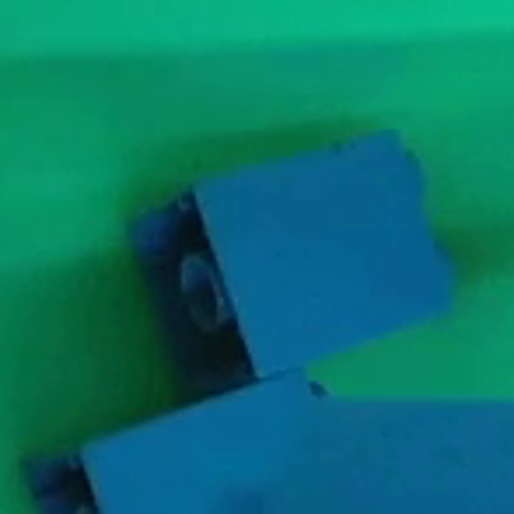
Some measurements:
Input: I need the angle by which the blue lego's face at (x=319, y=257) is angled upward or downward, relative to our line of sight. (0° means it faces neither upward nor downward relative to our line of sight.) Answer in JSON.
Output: {"direction": "up", "degrees": 11}
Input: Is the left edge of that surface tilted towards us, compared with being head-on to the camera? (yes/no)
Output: Yes.
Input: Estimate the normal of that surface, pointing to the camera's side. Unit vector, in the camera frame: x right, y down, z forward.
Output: x=0.38, y=-0.18, z=-0.91
